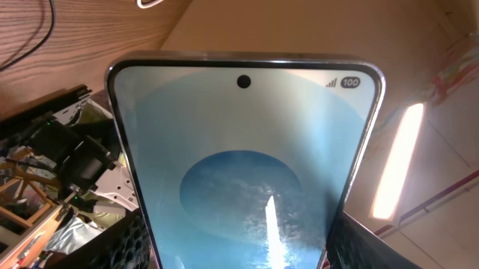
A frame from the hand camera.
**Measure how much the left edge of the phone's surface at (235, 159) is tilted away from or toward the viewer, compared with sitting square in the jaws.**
1 deg away from the viewer

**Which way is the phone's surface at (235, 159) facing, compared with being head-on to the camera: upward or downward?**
downward

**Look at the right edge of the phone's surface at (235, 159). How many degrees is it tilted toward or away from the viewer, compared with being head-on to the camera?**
2 deg toward the viewer

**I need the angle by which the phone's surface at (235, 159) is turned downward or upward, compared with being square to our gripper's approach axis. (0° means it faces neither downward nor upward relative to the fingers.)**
3 deg downward

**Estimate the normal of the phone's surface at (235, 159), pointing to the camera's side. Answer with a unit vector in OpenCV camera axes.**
[-0.02, 0.48, -0.88]

